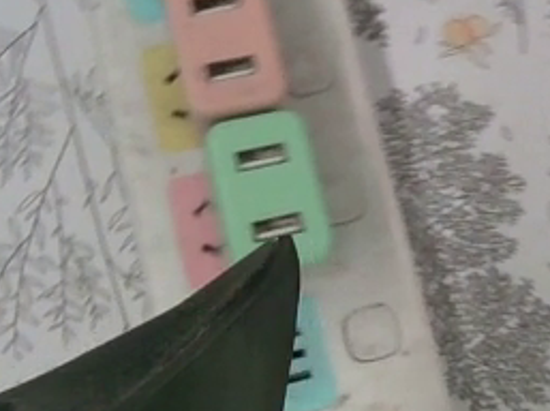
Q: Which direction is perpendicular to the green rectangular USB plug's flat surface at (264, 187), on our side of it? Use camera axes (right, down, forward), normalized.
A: (0.05, -0.17, -0.98)
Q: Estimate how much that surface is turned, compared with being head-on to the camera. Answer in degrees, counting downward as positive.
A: -11
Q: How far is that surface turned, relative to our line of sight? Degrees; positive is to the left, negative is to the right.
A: -2
